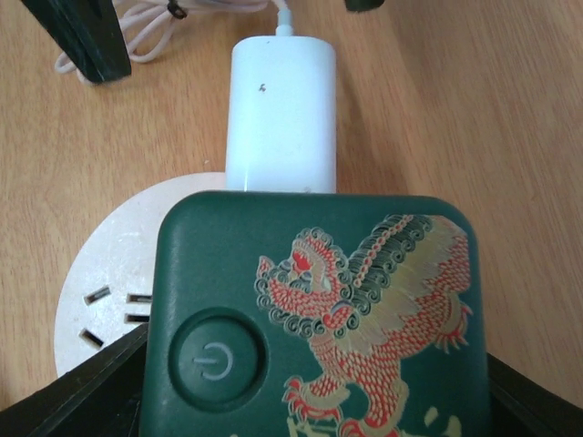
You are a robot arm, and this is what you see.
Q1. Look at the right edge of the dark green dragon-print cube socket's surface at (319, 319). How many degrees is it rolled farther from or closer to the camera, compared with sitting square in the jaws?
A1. 0 degrees

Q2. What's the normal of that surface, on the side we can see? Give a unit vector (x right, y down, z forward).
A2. x=0.00, y=-0.17, z=-0.99

